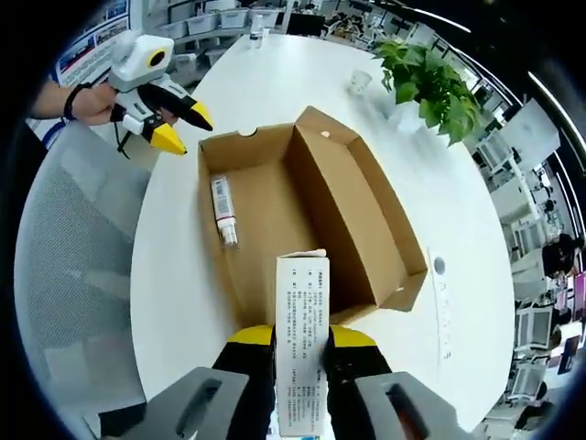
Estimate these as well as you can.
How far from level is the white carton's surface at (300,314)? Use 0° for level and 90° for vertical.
11°
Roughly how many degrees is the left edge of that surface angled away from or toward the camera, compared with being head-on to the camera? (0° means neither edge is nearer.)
toward by 2°
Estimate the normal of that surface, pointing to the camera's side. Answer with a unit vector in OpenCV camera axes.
(0.00, -0.33, -0.95)
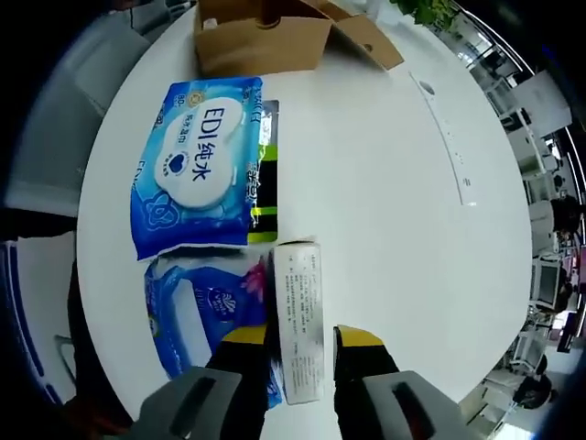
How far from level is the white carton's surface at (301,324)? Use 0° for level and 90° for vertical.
3°
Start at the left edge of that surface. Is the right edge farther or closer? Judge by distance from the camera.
farther
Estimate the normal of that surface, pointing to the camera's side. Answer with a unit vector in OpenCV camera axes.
(0.18, -0.15, -0.97)
